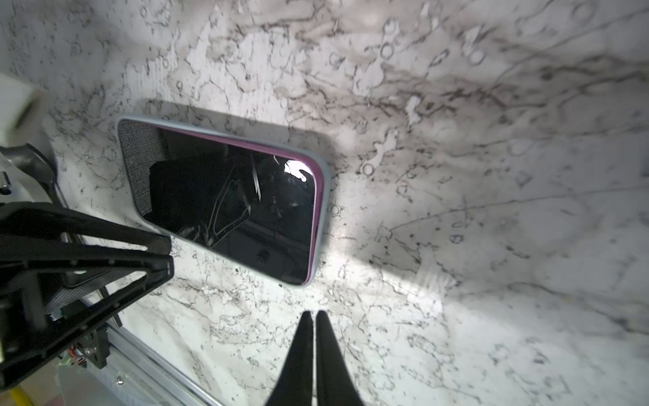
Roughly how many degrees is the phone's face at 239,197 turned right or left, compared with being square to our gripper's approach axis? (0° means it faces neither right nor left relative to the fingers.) left by 24 degrees
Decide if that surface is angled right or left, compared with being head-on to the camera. left
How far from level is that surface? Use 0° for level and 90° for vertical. 2 degrees
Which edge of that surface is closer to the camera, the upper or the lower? the upper edge
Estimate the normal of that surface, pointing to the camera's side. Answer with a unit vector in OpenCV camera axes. [-0.36, 0.24, -0.90]
